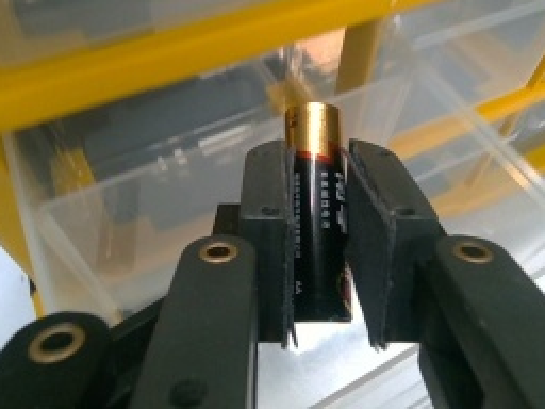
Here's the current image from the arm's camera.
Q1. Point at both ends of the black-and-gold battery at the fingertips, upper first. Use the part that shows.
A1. column 313, row 103 and column 324, row 320

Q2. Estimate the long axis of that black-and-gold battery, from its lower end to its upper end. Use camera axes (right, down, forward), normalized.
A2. (-0.01, -0.96, 0.28)

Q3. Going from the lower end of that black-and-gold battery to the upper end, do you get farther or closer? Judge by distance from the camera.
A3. Farther.

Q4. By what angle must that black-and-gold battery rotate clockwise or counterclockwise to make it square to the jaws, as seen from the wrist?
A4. Turn it 1° clockwise.

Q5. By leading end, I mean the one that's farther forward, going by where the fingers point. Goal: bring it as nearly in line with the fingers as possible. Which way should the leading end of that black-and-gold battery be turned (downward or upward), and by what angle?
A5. Turn it 50° downward.

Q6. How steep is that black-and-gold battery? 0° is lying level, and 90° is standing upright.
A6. 17°.

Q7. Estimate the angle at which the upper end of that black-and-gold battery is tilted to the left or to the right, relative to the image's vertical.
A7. 3° to the left.

